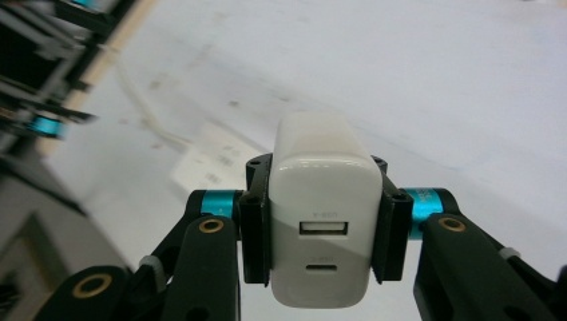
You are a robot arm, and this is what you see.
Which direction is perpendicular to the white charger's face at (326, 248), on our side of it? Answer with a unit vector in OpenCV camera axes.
[-0.01, 0.34, -0.94]
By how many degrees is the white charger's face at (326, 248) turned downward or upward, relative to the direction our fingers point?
Down by 2°
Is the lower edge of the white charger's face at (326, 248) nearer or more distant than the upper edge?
More distant
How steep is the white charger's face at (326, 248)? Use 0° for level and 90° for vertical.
43°
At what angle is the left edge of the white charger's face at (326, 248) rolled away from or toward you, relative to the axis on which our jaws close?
Away by 1°
